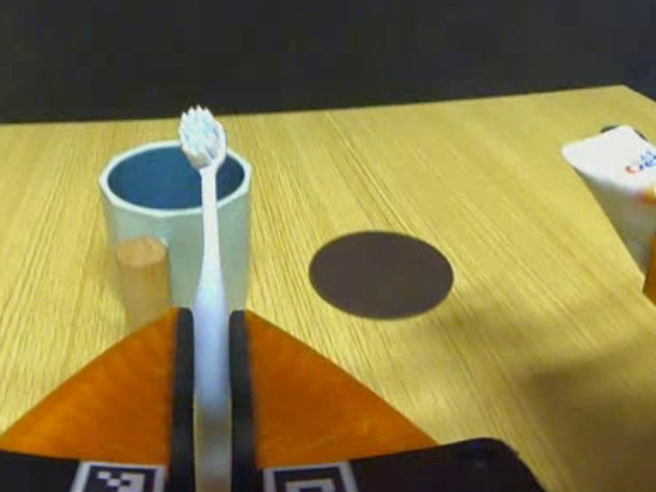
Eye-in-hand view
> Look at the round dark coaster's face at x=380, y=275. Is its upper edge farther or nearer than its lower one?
farther
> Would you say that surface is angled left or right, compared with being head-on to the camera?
right
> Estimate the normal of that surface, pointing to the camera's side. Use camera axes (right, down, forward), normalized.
(0.09, -0.75, -0.65)
